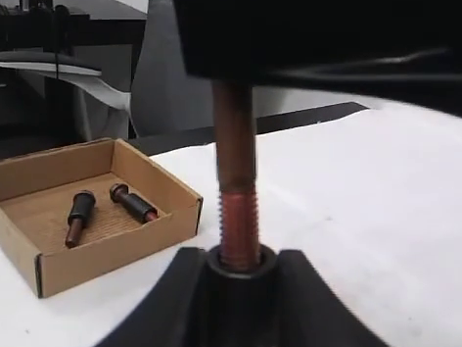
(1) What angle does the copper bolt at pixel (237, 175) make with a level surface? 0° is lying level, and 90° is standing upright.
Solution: 77 degrees
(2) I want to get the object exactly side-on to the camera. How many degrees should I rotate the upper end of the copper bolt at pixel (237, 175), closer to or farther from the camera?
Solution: turn it 21 degrees farther from the camera
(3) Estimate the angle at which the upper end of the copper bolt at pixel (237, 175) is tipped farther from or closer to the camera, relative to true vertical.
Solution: 7 degrees farther
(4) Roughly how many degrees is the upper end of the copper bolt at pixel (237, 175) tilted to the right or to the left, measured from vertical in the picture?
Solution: 4 degrees left
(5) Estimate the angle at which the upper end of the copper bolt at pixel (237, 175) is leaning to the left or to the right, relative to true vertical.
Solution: 11 degrees left
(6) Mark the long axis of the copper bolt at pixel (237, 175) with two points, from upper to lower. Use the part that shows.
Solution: (231, 80) and (243, 271)
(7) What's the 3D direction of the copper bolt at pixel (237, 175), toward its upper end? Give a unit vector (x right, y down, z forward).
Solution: [-0.06, -0.94, -0.34]
